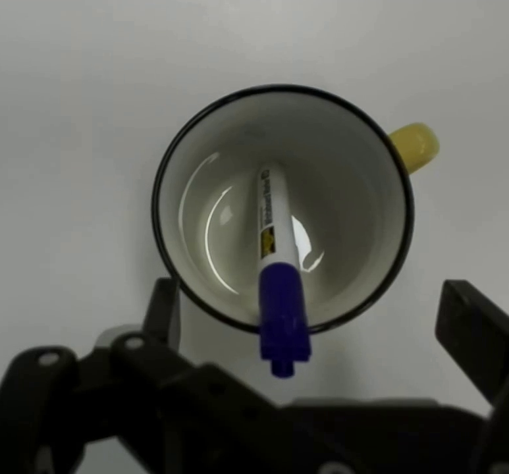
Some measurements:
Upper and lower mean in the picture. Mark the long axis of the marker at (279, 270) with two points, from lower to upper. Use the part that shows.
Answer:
(287, 378) and (271, 166)
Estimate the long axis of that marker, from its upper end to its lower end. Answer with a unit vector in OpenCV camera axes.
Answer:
[0.01, 0.59, -0.81]
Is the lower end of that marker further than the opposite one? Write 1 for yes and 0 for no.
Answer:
0
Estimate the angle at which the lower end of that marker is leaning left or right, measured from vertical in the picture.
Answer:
5° right
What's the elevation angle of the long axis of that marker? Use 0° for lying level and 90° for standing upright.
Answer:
45°
